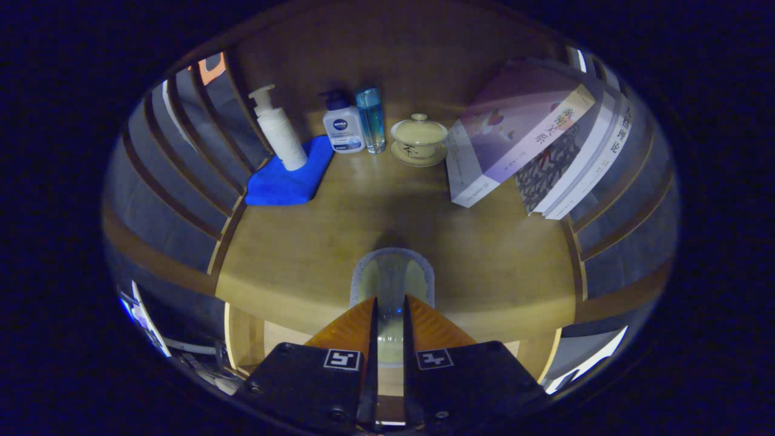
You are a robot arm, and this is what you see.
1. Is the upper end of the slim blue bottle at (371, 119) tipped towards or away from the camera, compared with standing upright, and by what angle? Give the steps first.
Ends: upper (366, 87); lower (377, 153)
Axis, lower to upper (right, down, forward): x=-0.08, y=-0.44, z=-0.89
Up: x=-0.09, y=-0.50, z=-0.86
Result: towards the camera by 4 degrees
